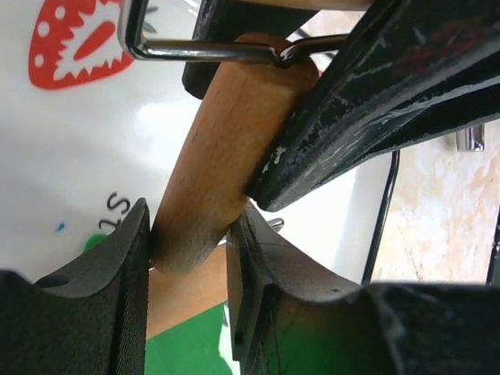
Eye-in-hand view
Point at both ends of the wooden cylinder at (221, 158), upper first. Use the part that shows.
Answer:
(278, 42) and (165, 273)
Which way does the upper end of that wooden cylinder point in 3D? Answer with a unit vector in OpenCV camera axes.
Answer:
(0.37, -0.61, -0.70)
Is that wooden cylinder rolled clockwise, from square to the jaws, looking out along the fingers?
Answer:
Yes
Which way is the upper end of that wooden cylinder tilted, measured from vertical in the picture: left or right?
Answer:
Right
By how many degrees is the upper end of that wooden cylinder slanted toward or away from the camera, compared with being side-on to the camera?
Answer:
Toward by 48 deg
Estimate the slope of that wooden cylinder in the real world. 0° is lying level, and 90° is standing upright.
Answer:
50 deg
